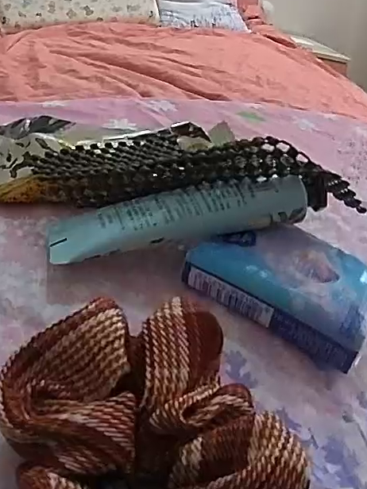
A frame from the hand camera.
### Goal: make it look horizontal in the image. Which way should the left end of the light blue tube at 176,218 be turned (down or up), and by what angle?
Turn it up by 11 degrees.

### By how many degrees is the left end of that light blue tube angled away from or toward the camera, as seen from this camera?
Toward the camera by 8 degrees.

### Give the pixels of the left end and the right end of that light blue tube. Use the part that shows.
44,246 and 307,197

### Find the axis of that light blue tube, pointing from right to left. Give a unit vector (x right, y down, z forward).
x=-0.97, y=0.20, z=-0.13

